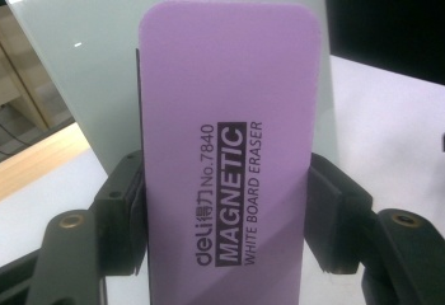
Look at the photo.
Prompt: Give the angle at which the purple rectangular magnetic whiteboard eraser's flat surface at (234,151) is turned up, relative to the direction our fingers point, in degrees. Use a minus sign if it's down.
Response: 8

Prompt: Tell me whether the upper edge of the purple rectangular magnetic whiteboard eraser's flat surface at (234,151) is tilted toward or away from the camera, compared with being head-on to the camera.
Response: toward

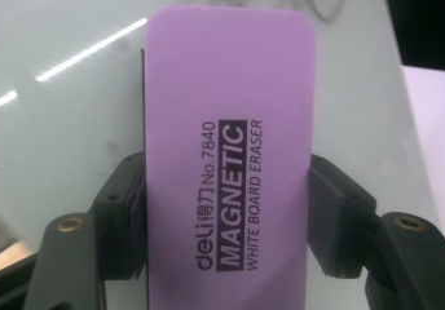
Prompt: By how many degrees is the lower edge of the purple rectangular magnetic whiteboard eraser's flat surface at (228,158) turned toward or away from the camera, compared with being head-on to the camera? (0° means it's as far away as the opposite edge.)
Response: 5 degrees away

